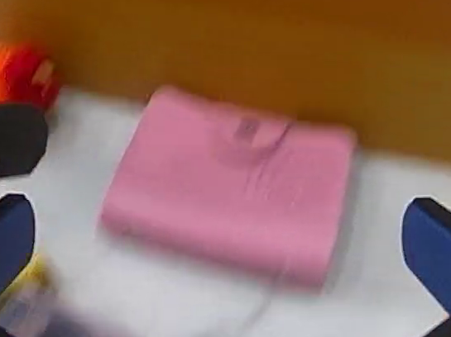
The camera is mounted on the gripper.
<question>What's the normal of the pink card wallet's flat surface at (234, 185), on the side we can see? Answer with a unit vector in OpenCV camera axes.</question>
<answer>(0.00, -0.52, -0.86)</answer>
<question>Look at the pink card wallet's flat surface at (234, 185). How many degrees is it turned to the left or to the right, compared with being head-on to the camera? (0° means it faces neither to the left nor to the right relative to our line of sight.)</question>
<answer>Right by 1°.</answer>
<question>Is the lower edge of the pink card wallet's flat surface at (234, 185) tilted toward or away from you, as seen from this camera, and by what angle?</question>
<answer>Toward by 30°.</answer>
